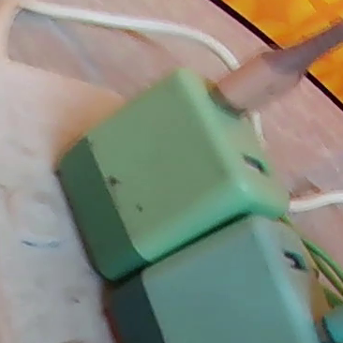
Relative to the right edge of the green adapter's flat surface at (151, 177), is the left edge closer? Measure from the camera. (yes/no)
no
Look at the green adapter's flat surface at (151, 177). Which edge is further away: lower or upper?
upper
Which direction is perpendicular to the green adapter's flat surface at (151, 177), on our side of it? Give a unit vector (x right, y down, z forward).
x=-0.51, y=-0.23, z=-0.83
